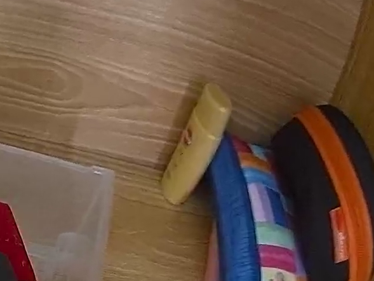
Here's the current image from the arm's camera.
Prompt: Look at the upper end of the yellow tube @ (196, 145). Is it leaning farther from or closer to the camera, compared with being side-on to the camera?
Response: closer to the camera

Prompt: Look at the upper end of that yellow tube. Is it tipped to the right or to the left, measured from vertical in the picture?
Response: to the right

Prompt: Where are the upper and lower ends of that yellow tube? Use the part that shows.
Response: (220, 86) and (168, 202)

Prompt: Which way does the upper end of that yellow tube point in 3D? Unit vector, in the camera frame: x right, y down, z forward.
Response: (0.38, -0.79, -0.48)

